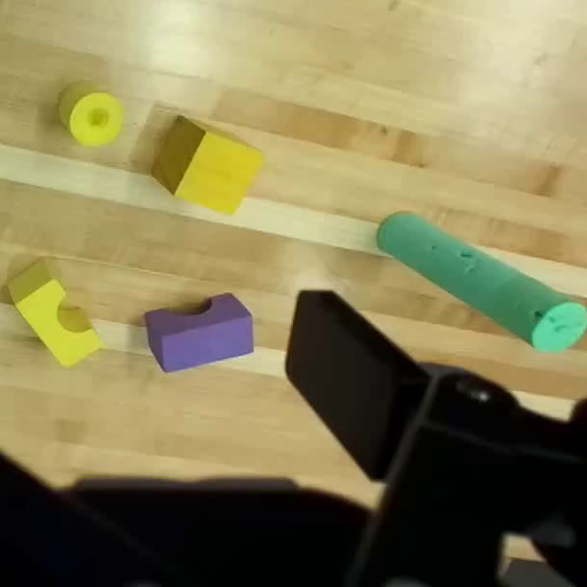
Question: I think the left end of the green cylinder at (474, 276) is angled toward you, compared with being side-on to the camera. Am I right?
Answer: No

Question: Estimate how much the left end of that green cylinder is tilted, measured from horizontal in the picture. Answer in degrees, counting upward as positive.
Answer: 32

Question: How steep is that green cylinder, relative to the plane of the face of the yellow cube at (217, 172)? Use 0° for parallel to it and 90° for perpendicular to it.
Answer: 88 degrees

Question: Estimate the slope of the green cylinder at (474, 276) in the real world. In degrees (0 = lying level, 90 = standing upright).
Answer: 88 degrees

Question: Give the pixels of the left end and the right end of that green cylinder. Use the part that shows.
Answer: (384, 219) and (577, 340)

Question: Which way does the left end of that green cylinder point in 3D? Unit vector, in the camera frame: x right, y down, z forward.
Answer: x=-0.48, y=-0.49, z=0.72

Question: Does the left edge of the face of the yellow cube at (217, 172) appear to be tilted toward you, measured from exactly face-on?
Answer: Yes

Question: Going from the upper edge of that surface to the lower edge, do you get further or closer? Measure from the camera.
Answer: Further

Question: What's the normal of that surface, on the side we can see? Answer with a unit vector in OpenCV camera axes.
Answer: x=0.46, y=0.47, z=-0.75

